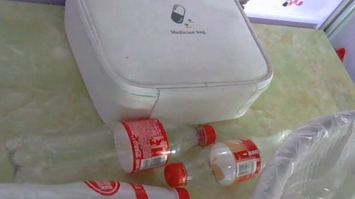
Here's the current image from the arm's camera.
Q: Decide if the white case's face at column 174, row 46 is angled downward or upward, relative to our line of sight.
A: upward
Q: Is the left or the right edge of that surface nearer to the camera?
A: the left edge
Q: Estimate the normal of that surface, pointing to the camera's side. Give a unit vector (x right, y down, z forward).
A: x=0.34, y=-0.58, z=-0.74
